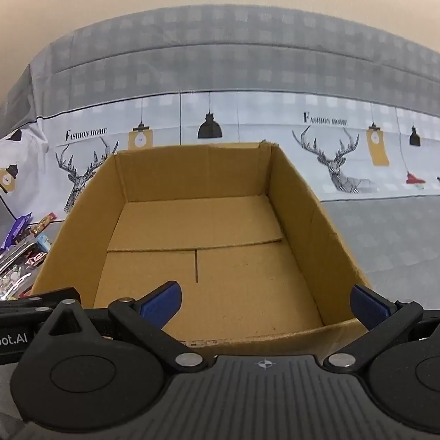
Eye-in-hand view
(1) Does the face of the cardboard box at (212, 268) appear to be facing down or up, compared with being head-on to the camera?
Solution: Up.
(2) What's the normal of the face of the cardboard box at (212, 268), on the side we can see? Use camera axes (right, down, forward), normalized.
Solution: x=-0.04, y=-0.79, z=-0.61
